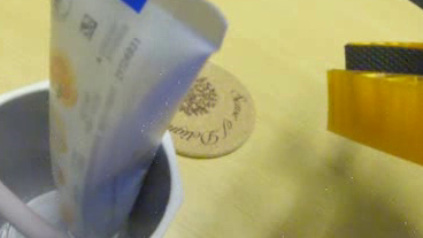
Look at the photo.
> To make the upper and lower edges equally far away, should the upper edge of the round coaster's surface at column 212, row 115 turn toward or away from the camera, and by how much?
turn it toward the camera by 34 deg
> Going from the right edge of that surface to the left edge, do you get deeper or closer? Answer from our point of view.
closer
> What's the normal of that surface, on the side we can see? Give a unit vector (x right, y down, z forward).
(0.30, -0.53, -0.80)
